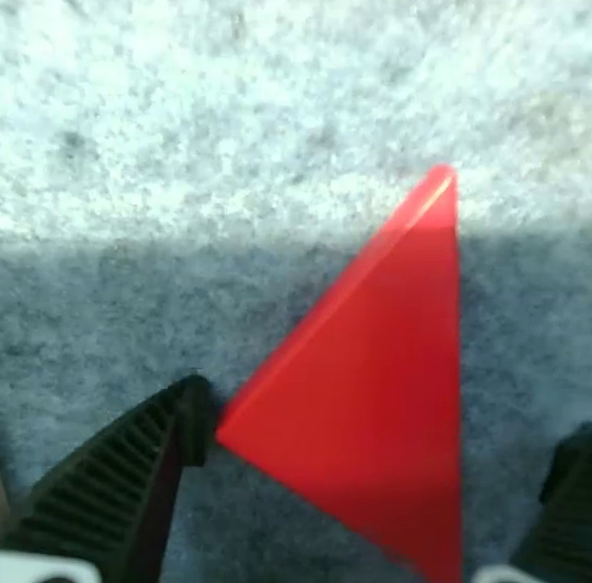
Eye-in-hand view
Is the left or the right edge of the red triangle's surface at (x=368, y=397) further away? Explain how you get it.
Normal (right, down, forward): x=0.10, y=0.36, z=-0.93
Result: Right.
